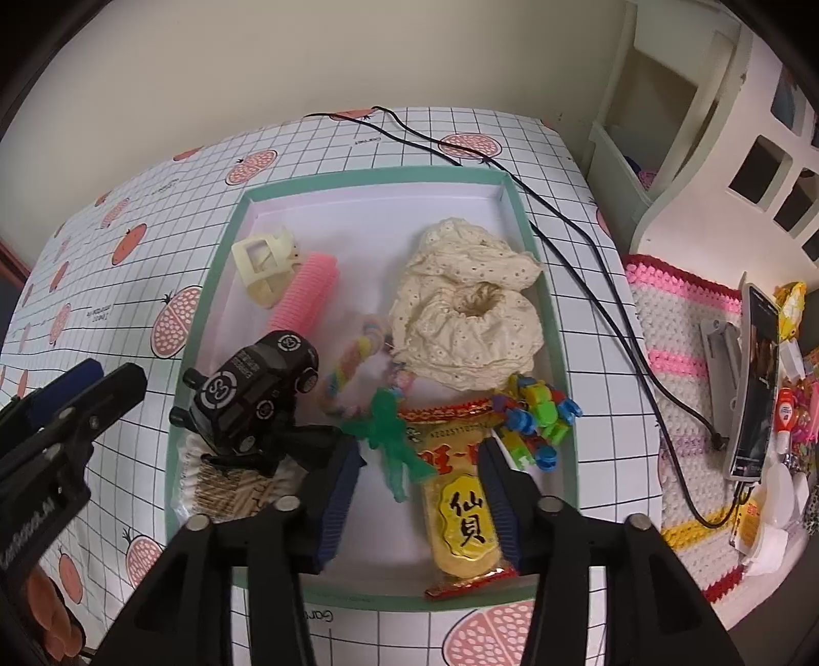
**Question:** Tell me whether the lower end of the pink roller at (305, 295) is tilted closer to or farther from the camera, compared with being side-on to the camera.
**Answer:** Closer to the camera.

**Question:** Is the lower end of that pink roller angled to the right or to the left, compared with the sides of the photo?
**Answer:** To the left.

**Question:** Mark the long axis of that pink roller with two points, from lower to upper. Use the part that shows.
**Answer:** (282, 336) and (330, 254)

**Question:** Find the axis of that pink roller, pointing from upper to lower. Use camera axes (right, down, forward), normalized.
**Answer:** (-0.37, 0.85, -0.37)

